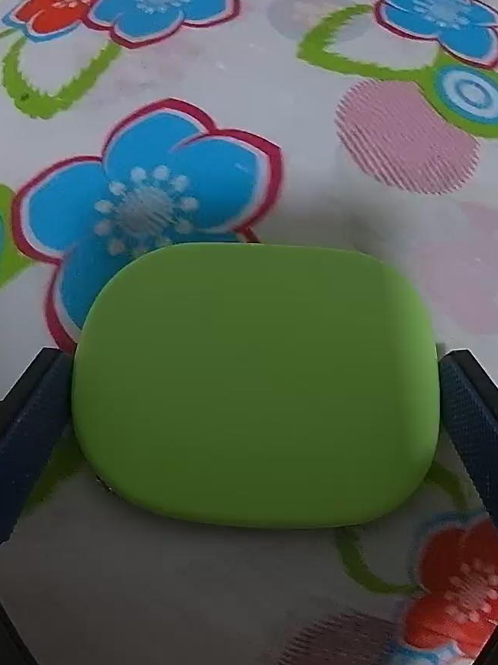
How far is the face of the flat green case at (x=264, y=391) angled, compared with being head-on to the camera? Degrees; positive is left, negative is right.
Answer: -2
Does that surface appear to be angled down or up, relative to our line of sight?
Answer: Up
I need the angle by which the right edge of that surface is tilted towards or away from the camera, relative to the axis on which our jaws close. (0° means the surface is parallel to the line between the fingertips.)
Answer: 0 degrees
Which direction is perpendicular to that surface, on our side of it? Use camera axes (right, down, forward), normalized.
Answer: [0.00, -0.32, -0.95]
